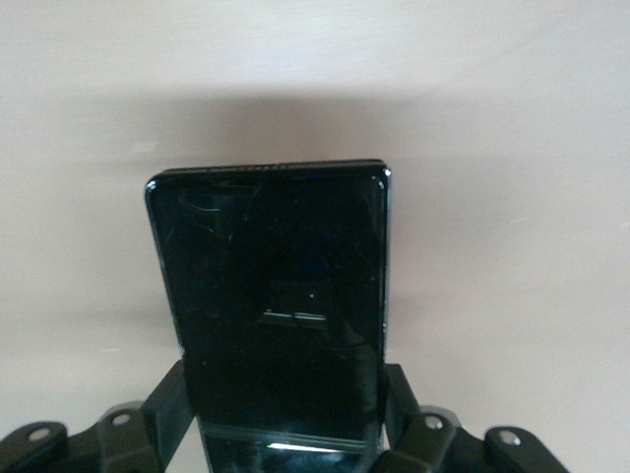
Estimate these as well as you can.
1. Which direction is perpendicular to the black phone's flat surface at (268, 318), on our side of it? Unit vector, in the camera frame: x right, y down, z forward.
[-0.05, 0.35, -0.93]
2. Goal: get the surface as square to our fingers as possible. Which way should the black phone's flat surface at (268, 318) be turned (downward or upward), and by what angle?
Turn it 14° up.
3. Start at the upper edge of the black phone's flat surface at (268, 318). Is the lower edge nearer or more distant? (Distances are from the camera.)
More distant.
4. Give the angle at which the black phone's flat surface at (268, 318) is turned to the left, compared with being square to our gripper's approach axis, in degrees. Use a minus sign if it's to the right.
3
